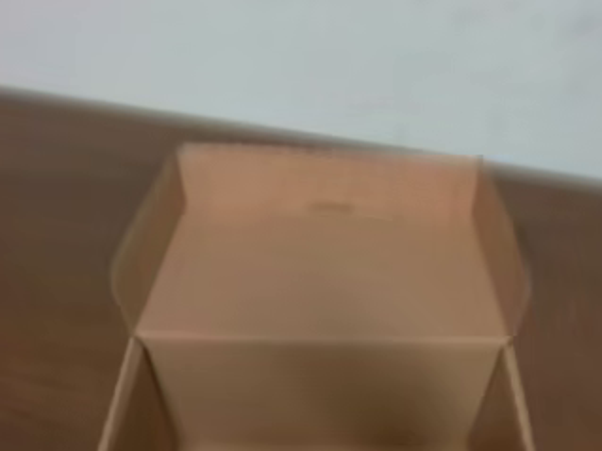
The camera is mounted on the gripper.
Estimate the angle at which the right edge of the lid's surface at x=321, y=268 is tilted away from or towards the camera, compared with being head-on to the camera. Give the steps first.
Normal (right, down, forward): (-0.02, -0.85, -0.53)
Result: 0 degrees.
